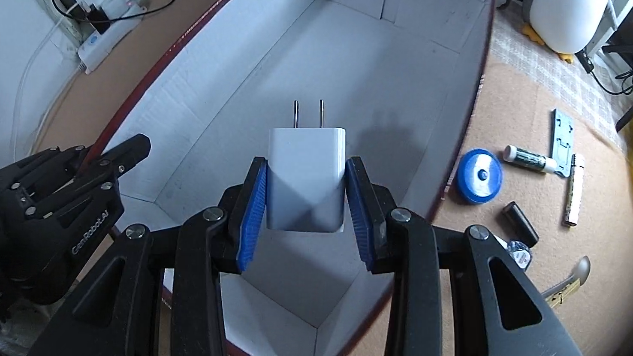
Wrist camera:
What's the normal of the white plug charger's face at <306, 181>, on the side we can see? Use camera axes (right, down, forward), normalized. [-0.02, 0.00, -1.00]
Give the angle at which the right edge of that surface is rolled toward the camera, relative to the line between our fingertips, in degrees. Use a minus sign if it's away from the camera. 3
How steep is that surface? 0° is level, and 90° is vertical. 11°
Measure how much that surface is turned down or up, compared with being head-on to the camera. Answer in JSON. {"direction": "down", "degrees": 1}
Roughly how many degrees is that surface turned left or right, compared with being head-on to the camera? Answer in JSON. {"direction": "left", "degrees": 3}
